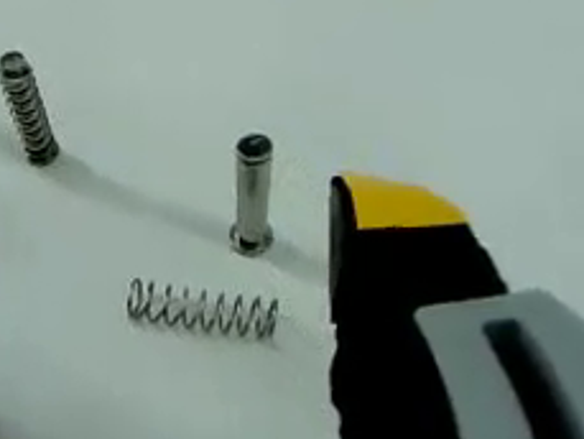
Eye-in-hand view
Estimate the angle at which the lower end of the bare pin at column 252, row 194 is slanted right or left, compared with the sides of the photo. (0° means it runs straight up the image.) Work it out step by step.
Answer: Ends: lower column 250, row 254; upper column 253, row 134
Result: left by 2°
